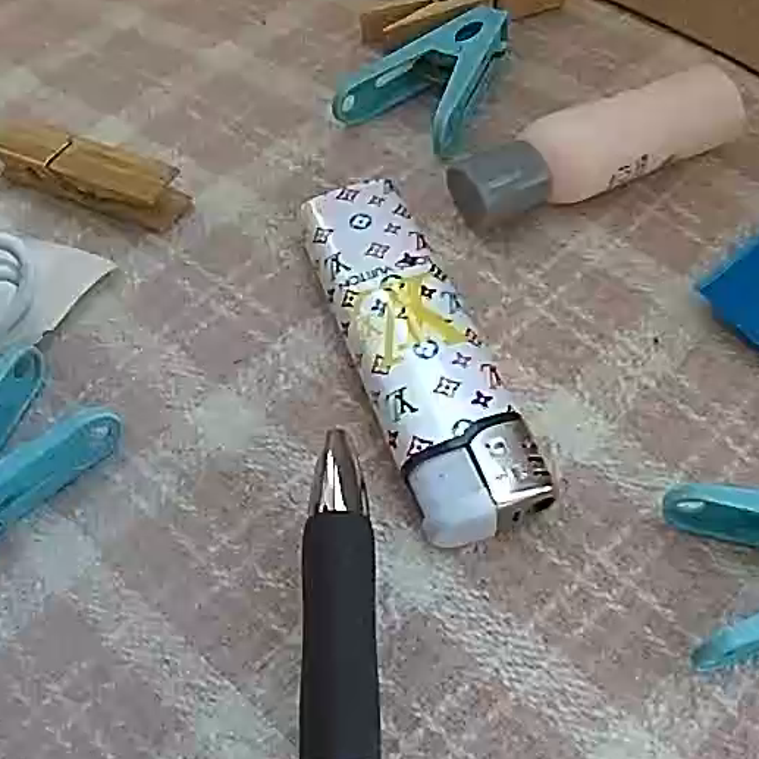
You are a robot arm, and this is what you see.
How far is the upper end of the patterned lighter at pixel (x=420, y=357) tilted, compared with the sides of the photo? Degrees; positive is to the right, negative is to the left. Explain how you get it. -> Ends: upper (x=333, y=187); lower (x=503, y=531)
Result: -26
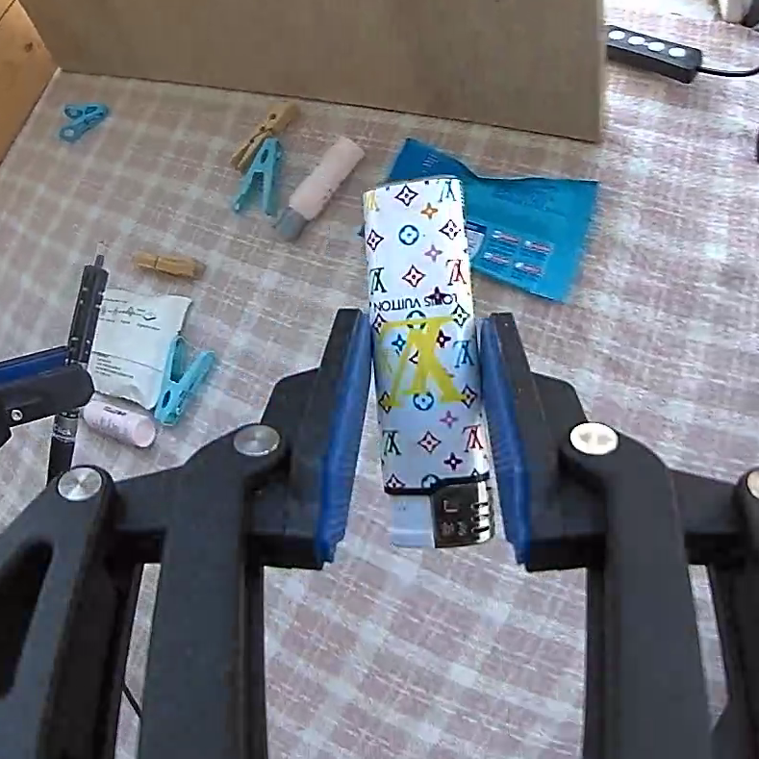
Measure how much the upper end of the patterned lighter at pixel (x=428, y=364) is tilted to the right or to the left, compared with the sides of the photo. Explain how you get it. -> Ends: upper (x=410, y=180); lower (x=446, y=547)
Result: left by 6°
